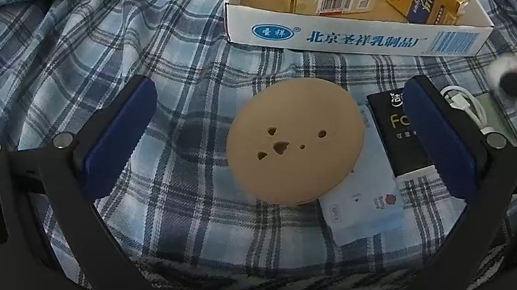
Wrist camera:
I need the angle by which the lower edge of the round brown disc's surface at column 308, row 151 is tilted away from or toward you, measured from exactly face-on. 22° toward me
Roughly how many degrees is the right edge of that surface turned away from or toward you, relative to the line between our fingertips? 17° toward me
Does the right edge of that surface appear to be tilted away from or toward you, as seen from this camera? Toward me
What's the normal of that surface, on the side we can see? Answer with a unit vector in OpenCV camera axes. x=-0.34, y=-0.40, z=-0.85
